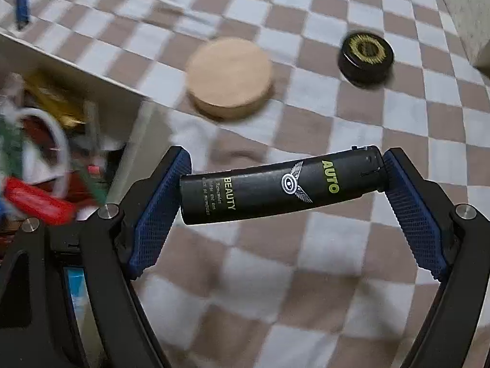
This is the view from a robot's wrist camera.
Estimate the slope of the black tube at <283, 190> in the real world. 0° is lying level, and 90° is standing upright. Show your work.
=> Ends: right <384, 166>; left <180, 204>
Axis, left to right (right, down, forward): [0.99, -0.16, -0.05]
Up: [-0.03, -0.32, -0.95]
Result: 4°
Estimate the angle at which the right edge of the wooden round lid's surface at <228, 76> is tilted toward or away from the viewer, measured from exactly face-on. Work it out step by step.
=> Normal (right, down, forward): [-0.02, -0.29, -0.96]
Result: Toward the viewer by 4°
